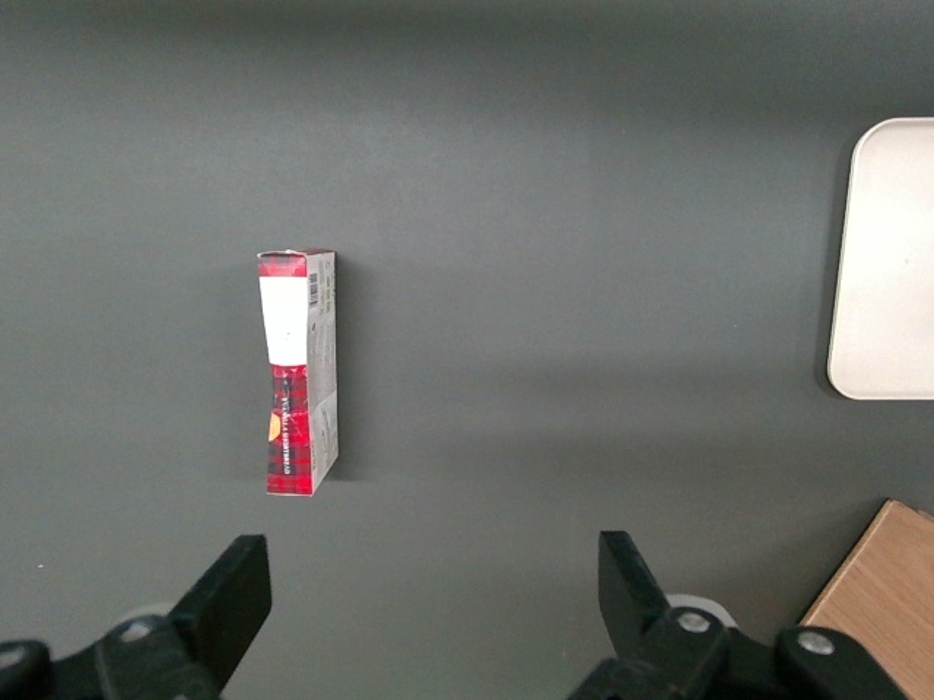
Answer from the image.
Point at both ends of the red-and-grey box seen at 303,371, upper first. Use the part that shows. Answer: 302,248 and 304,495
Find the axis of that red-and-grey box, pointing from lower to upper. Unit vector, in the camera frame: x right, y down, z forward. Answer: (0.05, -0.98, -0.20)
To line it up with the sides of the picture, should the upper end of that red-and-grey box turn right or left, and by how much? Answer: Turn it 1 deg right.
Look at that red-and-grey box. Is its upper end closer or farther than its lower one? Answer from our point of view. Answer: Closer.
